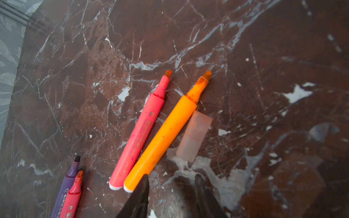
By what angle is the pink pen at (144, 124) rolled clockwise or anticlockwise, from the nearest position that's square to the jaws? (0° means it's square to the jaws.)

30° clockwise

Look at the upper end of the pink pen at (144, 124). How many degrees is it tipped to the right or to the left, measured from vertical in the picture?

26° right

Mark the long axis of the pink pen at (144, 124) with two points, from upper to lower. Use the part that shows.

(171, 70) and (112, 189)

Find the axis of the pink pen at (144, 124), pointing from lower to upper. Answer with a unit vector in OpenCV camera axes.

x=0.47, y=-0.88, z=-0.04

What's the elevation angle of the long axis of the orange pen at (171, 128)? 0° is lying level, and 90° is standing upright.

1°

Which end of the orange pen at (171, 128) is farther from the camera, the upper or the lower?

lower

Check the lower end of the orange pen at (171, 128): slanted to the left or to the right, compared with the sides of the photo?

left

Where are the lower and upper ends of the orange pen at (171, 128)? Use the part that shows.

(126, 191) and (210, 71)

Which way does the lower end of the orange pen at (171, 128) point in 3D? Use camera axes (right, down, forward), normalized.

x=-0.59, y=0.80, z=0.13

